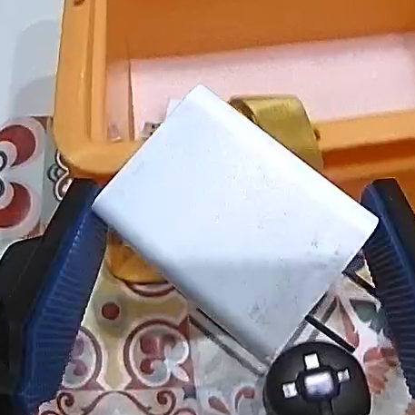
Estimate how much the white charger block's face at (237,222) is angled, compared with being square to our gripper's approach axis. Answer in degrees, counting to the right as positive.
1
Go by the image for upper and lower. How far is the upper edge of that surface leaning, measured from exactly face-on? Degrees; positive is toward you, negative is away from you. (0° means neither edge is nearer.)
-8
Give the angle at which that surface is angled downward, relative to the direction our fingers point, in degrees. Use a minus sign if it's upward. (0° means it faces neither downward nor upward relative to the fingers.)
-41
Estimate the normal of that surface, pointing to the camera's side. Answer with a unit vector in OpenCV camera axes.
(-0.02, -0.16, -0.99)
